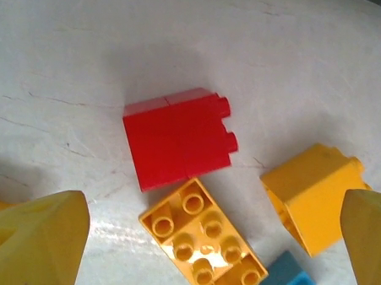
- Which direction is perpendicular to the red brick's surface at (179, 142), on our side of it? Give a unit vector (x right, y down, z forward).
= x=0.15, y=0.23, z=-0.96
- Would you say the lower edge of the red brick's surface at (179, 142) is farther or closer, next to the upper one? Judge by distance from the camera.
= farther
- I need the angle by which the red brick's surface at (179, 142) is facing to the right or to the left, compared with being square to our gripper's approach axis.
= 13 degrees right
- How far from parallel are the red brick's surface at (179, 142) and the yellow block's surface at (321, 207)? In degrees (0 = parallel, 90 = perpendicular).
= 1 degree
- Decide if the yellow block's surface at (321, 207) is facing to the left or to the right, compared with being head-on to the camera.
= right
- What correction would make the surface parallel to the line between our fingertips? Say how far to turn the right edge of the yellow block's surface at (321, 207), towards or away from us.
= turn it 12 degrees towards us
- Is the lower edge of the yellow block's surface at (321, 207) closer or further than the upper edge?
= further
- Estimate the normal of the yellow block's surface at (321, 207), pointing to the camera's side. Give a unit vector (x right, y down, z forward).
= x=0.15, y=0.25, z=-0.96
